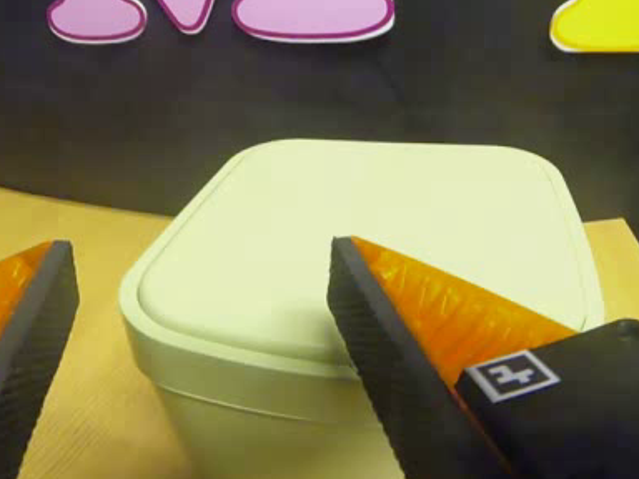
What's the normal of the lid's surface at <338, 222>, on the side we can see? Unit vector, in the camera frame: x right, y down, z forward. (0.01, -0.79, -0.61)
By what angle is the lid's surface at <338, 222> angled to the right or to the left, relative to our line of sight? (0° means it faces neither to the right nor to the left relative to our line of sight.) 2° right
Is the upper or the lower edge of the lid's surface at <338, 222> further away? upper
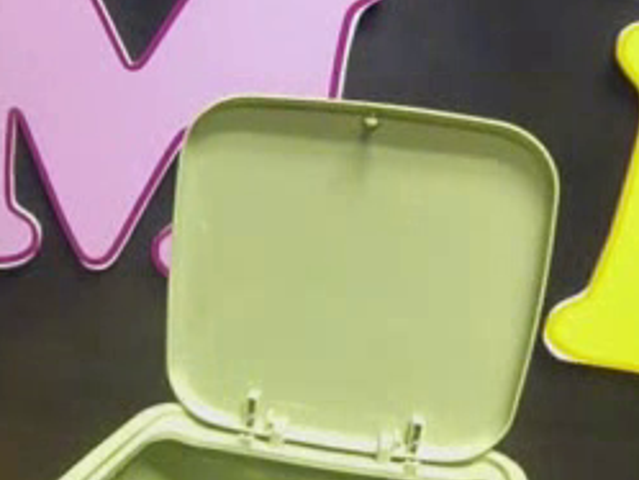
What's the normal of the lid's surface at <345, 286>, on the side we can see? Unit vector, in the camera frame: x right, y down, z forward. (-0.13, 0.17, -0.98)
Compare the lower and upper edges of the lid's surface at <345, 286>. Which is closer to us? upper
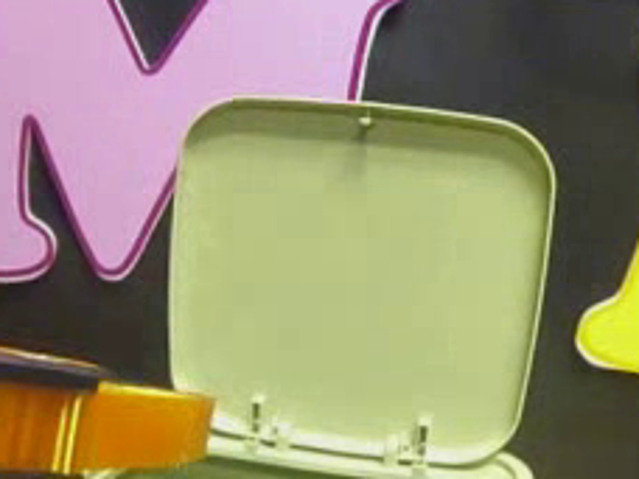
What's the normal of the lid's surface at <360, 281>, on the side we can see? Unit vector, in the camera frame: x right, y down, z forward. (-0.20, 0.15, -0.97)
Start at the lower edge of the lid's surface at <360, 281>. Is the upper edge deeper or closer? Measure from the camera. closer
